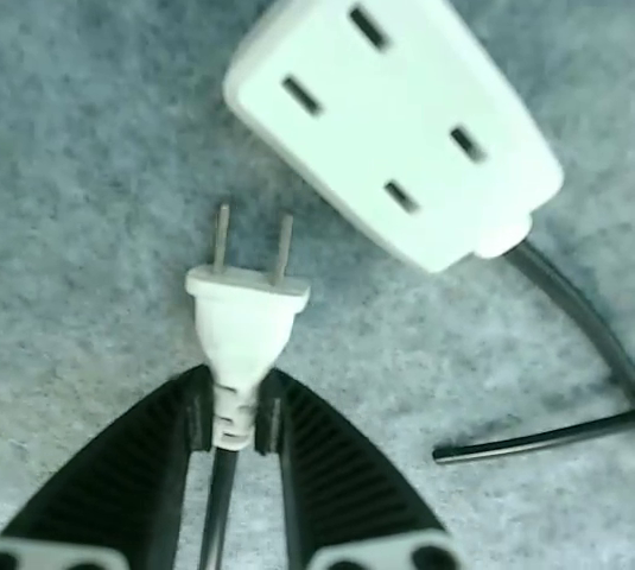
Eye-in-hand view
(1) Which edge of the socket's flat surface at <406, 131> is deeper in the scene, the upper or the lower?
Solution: Lower.
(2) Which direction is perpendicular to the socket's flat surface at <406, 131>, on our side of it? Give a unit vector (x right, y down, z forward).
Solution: (0.01, 0.60, -0.80)
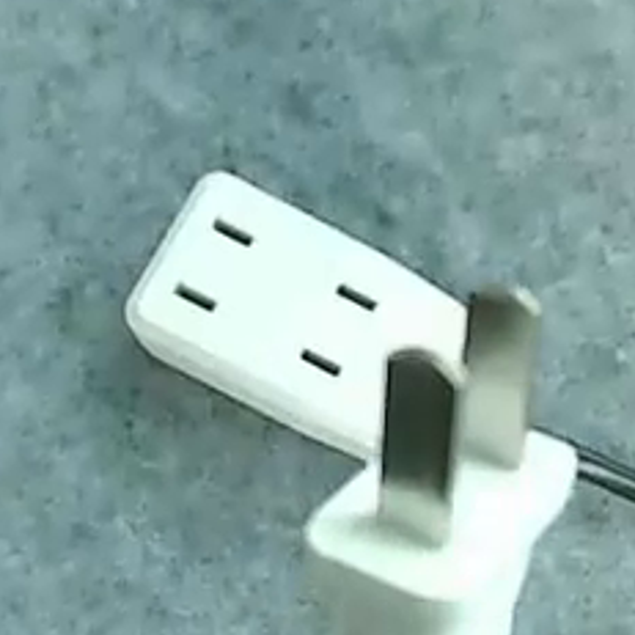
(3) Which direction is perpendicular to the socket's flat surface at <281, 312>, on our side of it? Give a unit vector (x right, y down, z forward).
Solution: (-0.02, -0.28, -0.96)
